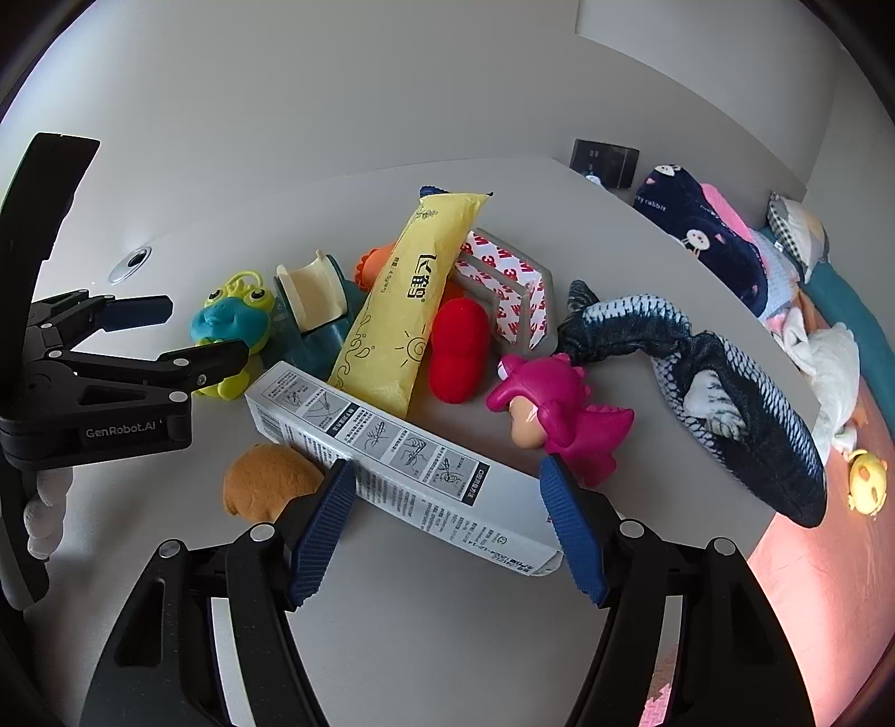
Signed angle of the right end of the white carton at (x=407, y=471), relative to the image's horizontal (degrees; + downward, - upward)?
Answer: 30
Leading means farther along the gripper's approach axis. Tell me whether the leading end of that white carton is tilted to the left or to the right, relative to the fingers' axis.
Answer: left
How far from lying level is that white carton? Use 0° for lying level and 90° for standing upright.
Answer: 2°
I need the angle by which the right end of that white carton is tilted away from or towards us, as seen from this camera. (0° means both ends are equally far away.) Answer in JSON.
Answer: {"direction": "towards", "degrees": 14}
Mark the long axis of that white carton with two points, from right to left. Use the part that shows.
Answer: (x=566, y=552) and (x=257, y=374)
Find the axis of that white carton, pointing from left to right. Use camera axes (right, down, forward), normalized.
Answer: [0.87, 0.43, -0.23]
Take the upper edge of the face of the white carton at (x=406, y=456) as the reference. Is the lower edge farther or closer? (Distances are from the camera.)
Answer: closer
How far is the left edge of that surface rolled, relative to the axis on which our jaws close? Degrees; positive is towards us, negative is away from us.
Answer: 6
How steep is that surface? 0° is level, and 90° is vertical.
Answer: 7°
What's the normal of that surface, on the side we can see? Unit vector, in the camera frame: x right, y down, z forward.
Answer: [0.11, -0.69, -0.71]
